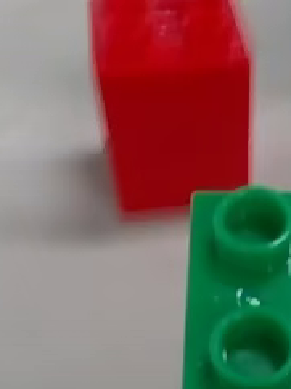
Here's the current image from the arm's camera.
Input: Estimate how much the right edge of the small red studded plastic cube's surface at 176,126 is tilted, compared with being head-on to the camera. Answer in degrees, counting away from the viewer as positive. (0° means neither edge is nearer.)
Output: 0
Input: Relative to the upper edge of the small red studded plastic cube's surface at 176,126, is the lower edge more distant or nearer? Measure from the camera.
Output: More distant.
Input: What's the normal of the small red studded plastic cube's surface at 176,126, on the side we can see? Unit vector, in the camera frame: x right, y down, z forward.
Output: [-0.03, 0.54, -0.84]
